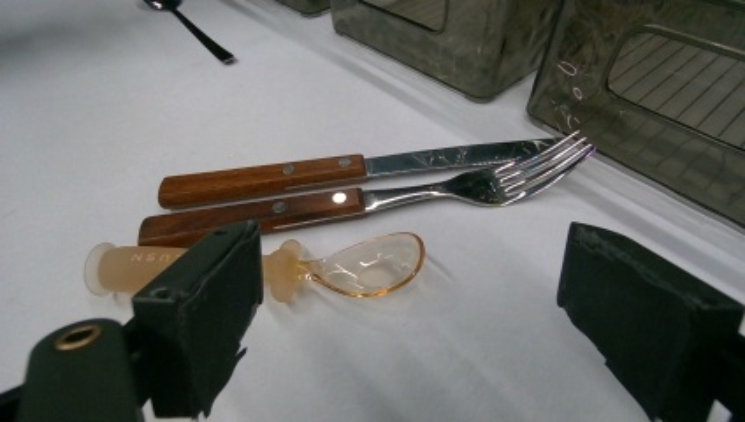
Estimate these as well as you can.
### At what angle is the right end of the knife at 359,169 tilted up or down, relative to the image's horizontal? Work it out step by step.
Ends: right 556,145; left 157,194
Result: 7° up.

